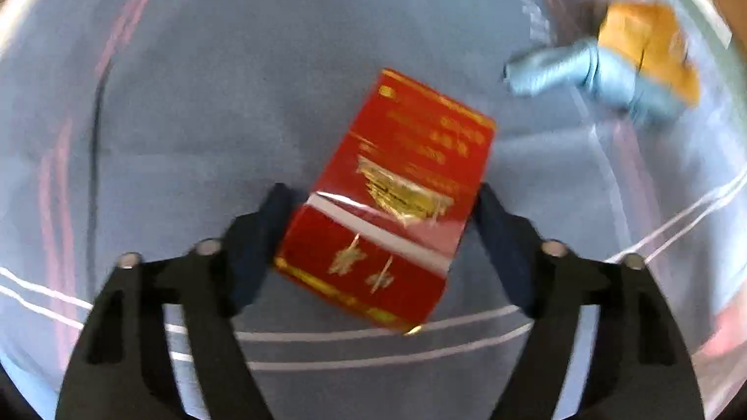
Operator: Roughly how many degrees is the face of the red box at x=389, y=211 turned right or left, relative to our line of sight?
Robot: right by 7 deg
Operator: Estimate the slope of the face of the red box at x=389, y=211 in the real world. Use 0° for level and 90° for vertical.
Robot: 4 deg
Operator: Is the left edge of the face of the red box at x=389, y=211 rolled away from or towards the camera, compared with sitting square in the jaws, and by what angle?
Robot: towards by 5 deg
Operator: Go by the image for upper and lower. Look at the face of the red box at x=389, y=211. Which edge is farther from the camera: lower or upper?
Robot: upper
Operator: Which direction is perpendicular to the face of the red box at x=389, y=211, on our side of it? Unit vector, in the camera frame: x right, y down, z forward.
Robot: (0.07, -0.23, -0.97)
